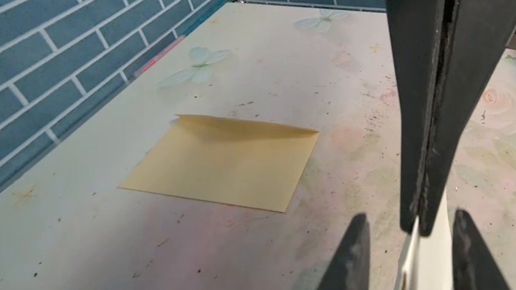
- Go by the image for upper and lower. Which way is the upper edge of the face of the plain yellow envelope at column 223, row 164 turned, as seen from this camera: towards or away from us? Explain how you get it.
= Normal (right, down, forward): x=-0.29, y=-0.65, z=-0.70
Result: Away
